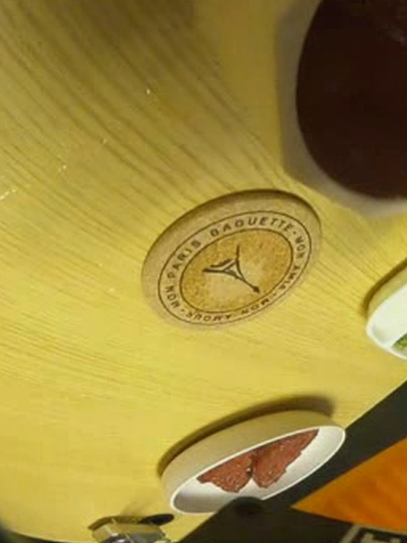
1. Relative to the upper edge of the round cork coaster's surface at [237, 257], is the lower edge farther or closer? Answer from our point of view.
Farther.
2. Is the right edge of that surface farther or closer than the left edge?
Farther.
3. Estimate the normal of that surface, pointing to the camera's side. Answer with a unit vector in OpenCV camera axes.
x=0.41, y=0.66, z=-0.63
